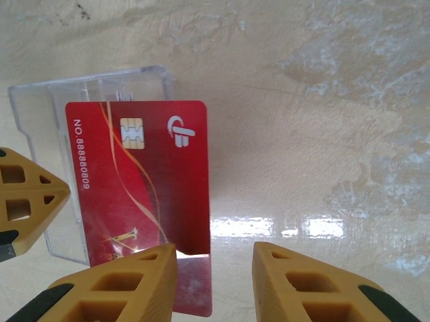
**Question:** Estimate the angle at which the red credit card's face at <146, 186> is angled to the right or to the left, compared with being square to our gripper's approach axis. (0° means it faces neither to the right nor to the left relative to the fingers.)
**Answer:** left by 9°

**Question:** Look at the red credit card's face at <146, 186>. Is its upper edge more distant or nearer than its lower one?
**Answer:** nearer

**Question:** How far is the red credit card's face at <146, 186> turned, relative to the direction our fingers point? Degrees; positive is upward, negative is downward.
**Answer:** 12

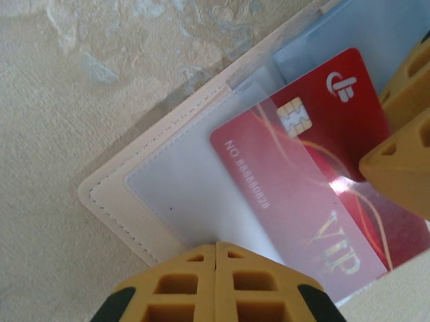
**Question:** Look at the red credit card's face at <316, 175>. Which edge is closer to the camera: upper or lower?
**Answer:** upper

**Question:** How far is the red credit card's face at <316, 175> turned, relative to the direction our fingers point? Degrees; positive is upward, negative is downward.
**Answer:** 11

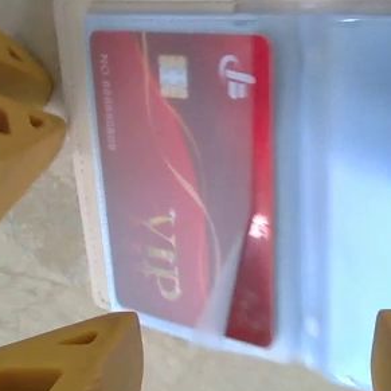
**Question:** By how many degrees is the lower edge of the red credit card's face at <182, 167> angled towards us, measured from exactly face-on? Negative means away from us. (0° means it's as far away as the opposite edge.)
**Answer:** -19

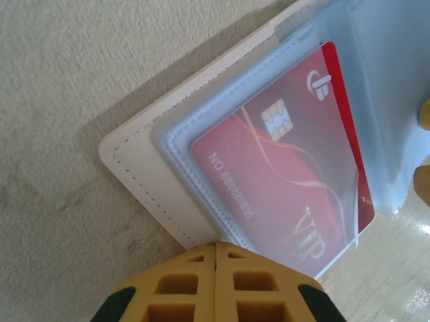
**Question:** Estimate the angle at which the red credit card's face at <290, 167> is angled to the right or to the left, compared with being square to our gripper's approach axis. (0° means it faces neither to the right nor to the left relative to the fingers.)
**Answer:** right by 26°

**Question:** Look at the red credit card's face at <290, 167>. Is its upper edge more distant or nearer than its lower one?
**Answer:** nearer

